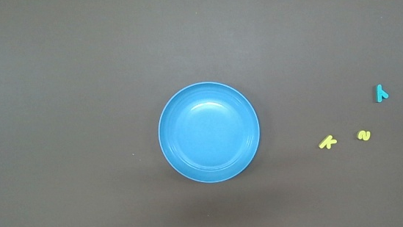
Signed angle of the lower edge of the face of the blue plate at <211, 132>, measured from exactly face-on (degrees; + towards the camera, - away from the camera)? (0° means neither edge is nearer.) -6
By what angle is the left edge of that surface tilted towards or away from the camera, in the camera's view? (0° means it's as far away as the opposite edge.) 3 deg away from the camera.
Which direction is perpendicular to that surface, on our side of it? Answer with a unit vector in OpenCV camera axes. x=-0.08, y=0.04, z=-1.00
